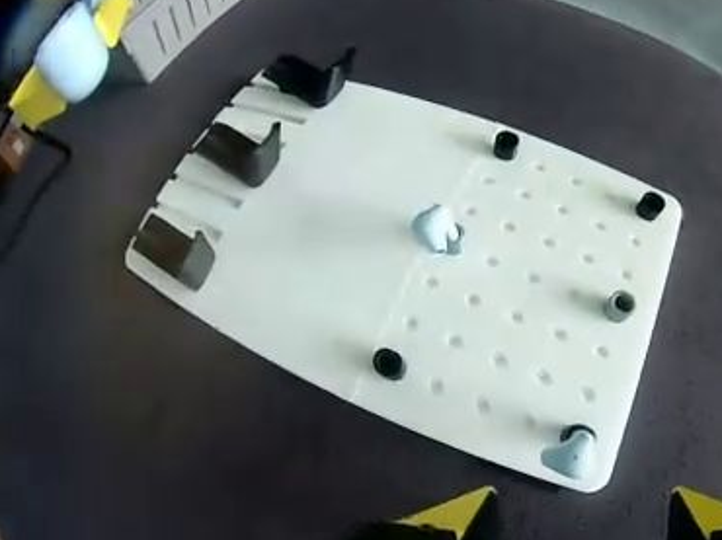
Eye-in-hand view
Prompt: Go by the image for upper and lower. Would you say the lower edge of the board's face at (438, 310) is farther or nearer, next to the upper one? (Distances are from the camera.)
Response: Nearer

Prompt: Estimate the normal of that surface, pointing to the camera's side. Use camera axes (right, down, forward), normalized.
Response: x=-0.23, y=-0.42, z=-0.88

